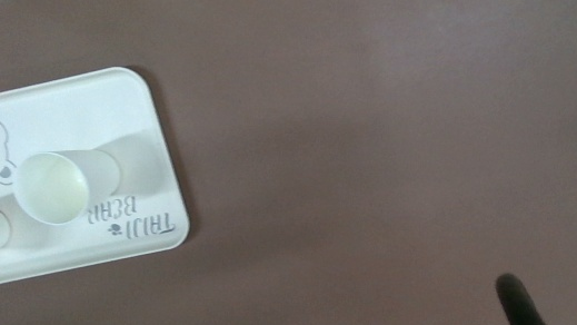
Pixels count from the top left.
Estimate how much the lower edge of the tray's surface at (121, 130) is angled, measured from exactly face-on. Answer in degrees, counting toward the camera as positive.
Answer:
-8
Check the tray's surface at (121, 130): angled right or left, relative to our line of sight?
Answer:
left
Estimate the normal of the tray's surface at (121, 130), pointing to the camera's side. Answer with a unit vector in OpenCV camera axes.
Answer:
[-0.17, 0.18, -0.97]
